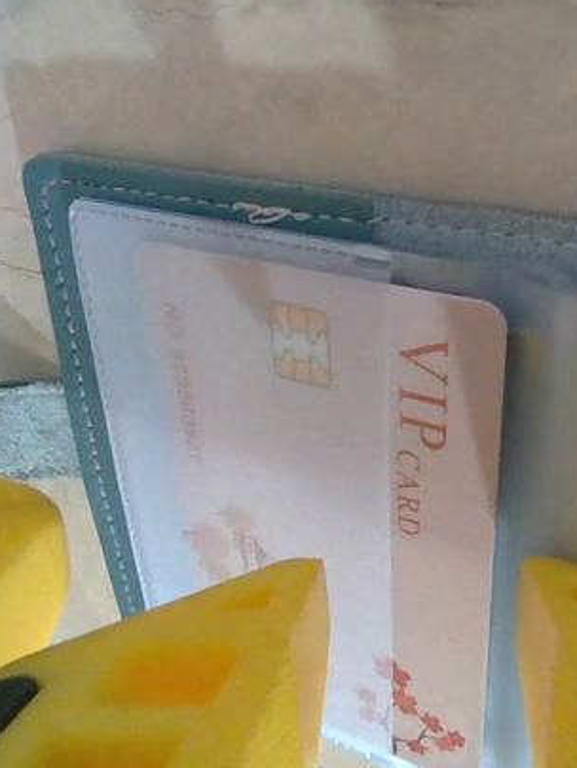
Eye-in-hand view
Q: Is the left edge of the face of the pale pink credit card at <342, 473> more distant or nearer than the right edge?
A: More distant.
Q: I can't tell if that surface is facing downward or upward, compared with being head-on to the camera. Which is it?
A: Down.
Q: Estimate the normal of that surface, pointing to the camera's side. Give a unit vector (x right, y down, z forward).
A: x=-0.53, y=0.46, z=-0.71
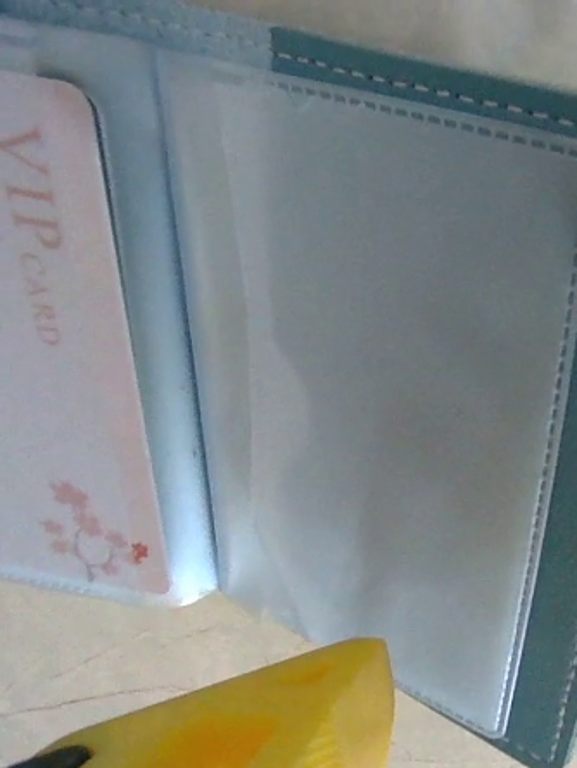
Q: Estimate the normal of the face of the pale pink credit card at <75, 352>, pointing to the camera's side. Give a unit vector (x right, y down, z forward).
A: x=-0.37, y=0.43, z=-0.82
